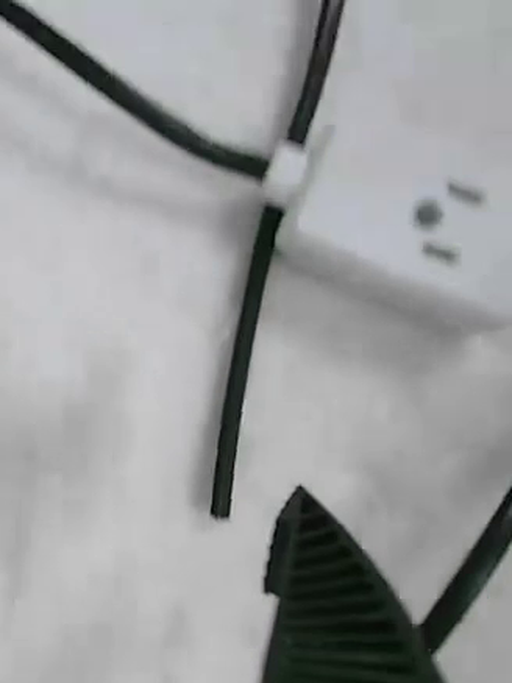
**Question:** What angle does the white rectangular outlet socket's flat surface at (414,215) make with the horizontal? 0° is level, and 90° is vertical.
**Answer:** 2 degrees.

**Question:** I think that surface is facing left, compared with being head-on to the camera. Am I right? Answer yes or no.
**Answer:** No.

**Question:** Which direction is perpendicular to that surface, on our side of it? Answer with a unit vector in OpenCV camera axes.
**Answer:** x=0.24, y=0.01, z=-0.97

